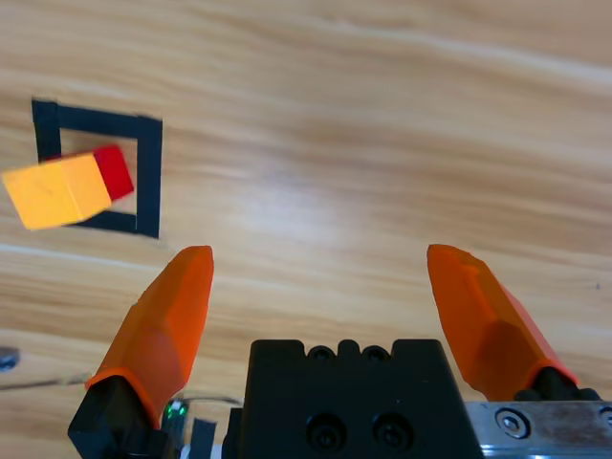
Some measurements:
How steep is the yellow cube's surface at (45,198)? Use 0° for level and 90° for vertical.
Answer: 1 deg
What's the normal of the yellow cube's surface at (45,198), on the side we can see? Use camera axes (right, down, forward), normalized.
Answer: [-0.02, 0.33, -0.94]
